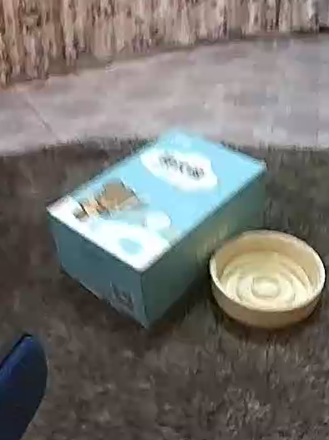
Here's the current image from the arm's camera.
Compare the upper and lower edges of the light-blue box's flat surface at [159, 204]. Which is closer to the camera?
The lower edge
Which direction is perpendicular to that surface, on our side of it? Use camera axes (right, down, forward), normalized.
[-0.05, -0.75, -0.66]
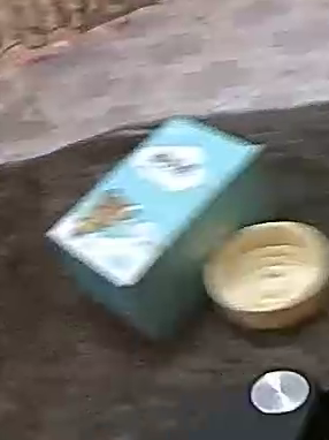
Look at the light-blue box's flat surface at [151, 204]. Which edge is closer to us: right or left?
The right edge
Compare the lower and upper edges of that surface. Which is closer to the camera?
The lower edge
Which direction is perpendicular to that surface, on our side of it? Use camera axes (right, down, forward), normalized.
[-0.35, -0.68, -0.65]
